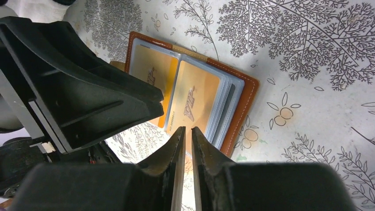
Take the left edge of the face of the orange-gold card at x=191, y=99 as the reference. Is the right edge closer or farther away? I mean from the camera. closer
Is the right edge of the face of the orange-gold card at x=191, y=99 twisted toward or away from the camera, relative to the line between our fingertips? toward
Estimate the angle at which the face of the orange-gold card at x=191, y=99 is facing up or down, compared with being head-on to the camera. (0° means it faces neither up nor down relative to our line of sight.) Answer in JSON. {"direction": "down", "degrees": 10}
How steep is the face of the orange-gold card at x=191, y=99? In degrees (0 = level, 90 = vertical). 3 degrees
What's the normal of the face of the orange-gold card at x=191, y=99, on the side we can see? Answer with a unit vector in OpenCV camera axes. (-0.67, 0.16, -0.72)
